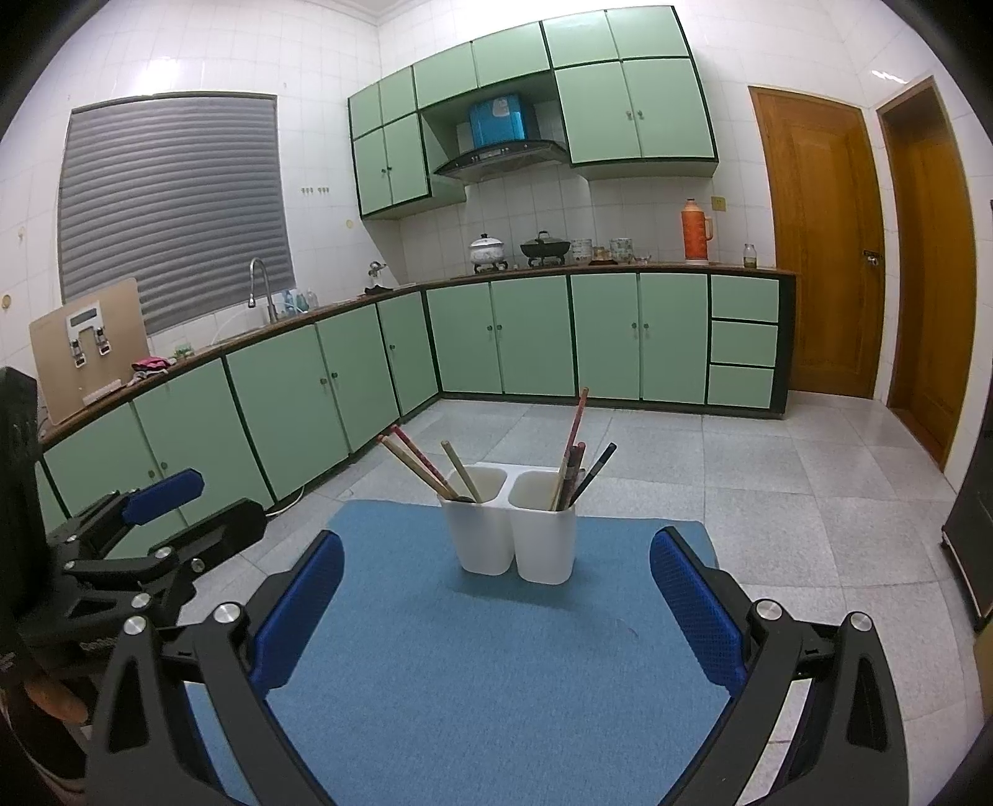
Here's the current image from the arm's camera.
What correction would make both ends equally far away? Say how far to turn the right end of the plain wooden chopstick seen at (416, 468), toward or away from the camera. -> Turn it toward the camera by 34°.
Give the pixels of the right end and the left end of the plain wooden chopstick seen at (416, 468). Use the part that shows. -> (453, 500) and (380, 435)
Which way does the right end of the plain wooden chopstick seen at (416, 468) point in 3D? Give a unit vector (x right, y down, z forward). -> (0.50, 0.65, 0.57)
